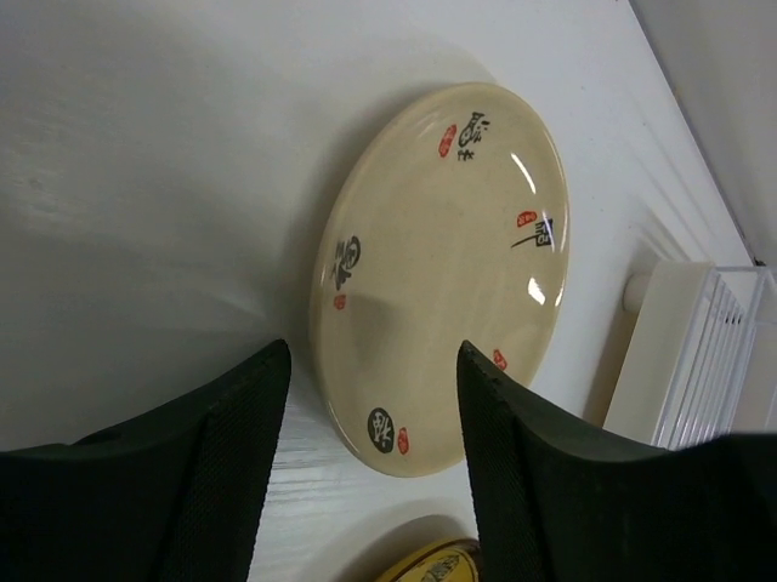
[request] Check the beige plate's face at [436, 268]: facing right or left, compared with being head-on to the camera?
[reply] right
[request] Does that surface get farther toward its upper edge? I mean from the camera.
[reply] no
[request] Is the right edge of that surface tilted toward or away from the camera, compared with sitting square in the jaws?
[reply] away from the camera
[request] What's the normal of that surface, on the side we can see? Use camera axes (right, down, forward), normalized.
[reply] [0.67, 0.22, -0.71]
